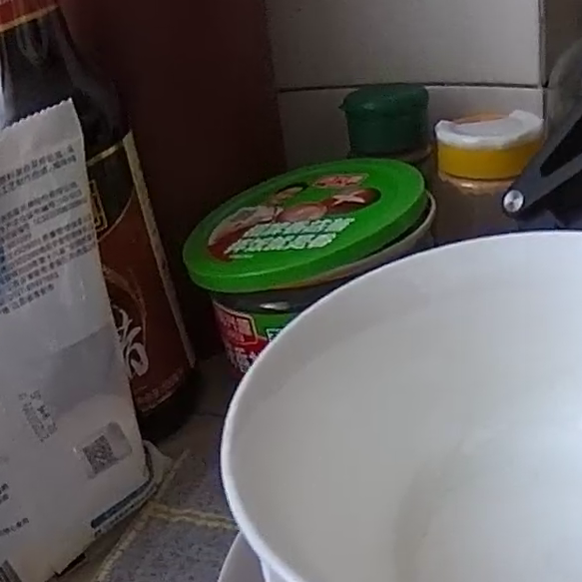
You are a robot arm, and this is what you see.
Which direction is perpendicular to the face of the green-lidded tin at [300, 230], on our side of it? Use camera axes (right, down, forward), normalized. x=-0.30, y=-0.83, z=-0.46
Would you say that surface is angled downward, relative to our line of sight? no
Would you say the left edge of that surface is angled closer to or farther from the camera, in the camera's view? farther
